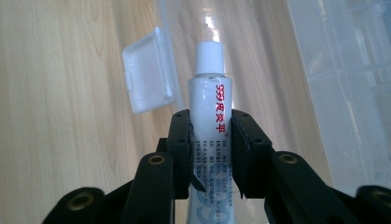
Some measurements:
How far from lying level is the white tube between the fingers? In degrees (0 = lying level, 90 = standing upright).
1°.
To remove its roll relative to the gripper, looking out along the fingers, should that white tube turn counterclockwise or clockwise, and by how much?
Turn it 2° clockwise.
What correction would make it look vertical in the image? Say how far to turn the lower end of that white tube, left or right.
Turn it 2° left.
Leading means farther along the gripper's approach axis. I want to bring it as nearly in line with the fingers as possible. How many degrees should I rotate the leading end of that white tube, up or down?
Turn it 66° down.
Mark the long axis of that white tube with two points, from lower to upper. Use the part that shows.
(x=215, y=223) and (x=209, y=41)
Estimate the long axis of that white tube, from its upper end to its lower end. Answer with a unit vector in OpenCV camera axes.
(0.03, 0.99, -0.12)
